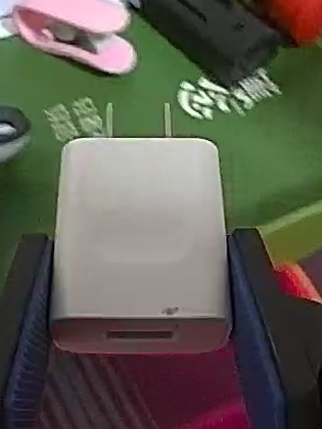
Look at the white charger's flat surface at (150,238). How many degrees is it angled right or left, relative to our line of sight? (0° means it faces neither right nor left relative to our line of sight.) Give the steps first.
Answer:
Normal (right, down, forward): x=0.06, y=-0.48, z=-0.88
Result: 3° right.
